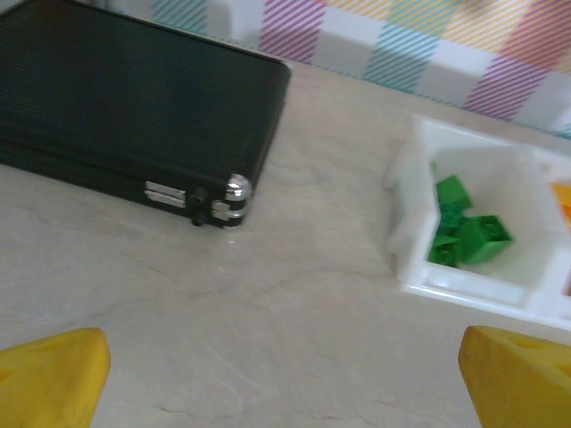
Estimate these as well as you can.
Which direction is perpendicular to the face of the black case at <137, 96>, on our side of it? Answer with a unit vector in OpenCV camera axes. x=0.21, y=-0.59, z=-0.78
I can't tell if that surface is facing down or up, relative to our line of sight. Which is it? Up
